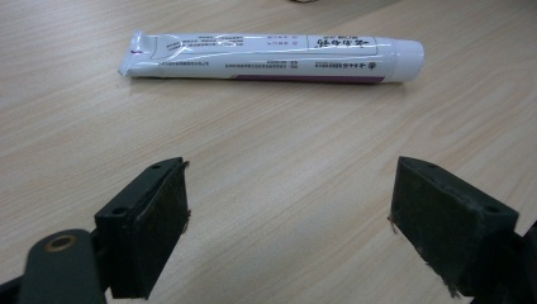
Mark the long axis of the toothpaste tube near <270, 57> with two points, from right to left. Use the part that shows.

<424, 61> and <117, 55>

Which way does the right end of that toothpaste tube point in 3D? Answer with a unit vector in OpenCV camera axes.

[1.00, 0.03, -0.01]

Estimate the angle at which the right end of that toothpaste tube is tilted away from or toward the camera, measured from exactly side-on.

toward by 1 degree

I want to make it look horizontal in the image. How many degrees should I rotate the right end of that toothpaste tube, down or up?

turn it up by 1 degree

